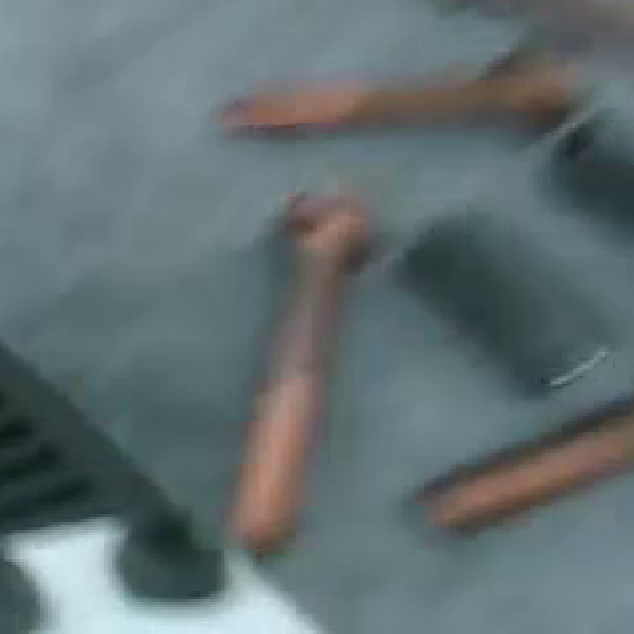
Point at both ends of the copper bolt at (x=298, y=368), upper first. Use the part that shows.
(x=341, y=193) and (x=252, y=552)
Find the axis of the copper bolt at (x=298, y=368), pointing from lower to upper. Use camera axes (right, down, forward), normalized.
x=0.24, y=-0.86, z=0.45
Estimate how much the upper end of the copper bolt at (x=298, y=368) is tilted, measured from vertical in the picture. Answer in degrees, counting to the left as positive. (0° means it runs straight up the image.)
-14
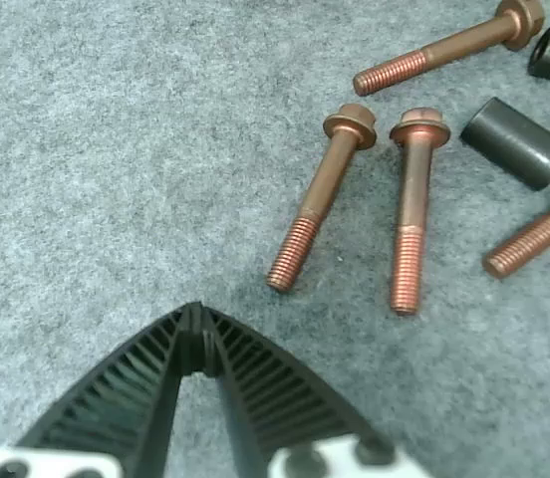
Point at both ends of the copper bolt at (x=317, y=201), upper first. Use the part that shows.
(x=362, y=106) and (x=275, y=289)
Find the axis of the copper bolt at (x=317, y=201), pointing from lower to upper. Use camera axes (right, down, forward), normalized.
x=0.42, y=-0.87, z=0.28
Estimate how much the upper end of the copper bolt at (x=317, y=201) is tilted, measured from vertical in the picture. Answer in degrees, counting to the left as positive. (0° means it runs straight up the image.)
-25
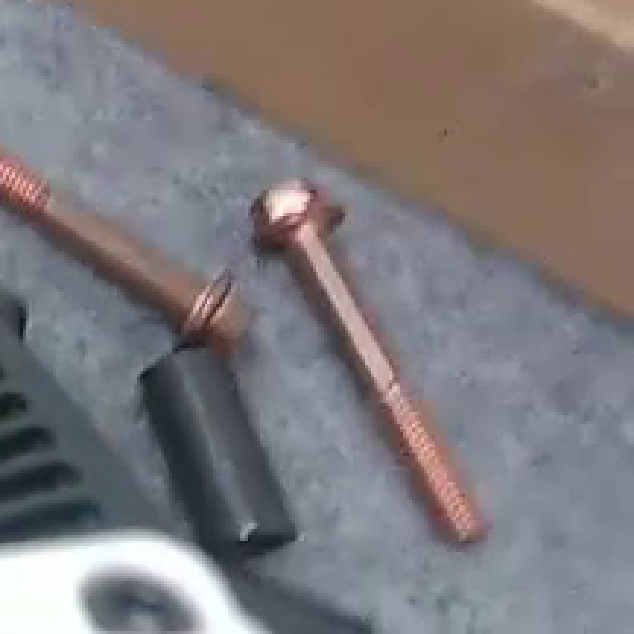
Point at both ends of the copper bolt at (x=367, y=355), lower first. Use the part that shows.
(x=472, y=541) and (x=271, y=188)
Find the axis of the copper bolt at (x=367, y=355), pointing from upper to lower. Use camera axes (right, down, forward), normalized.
x=0.43, y=0.88, z=-0.21
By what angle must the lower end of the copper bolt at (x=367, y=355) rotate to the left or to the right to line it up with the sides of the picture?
Turn it left by 30 degrees
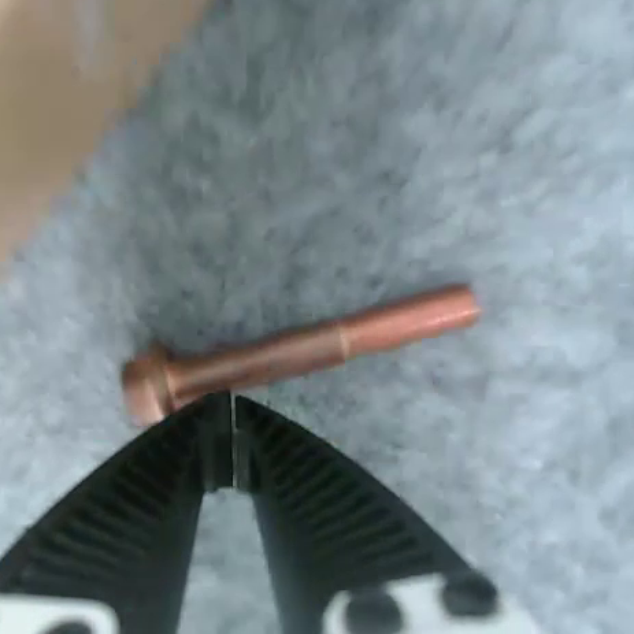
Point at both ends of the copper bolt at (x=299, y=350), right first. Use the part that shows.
(x=479, y=304) and (x=123, y=395)
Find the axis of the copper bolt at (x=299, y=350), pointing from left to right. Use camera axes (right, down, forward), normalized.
x=0.97, y=-0.25, z=0.00
